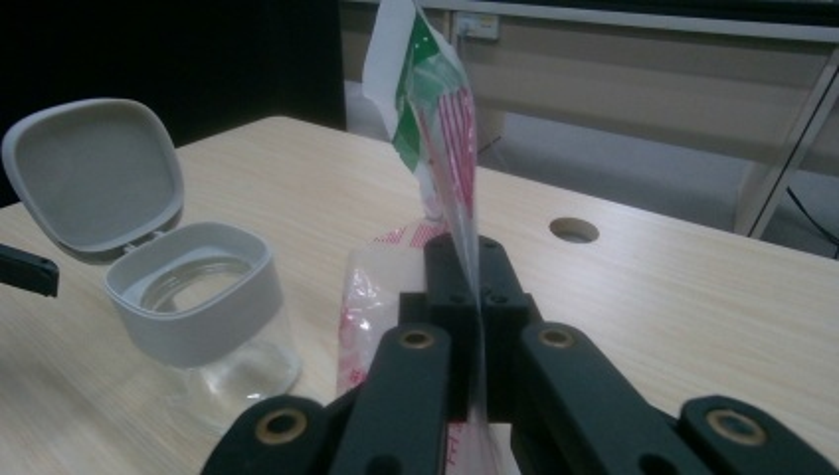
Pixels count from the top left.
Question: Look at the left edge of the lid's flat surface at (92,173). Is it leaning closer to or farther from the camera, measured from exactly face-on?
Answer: Closer.

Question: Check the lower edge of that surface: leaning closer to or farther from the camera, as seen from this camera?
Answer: Farther.

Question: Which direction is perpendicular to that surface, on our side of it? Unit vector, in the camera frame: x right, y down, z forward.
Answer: [0.88, 0.29, -0.38]

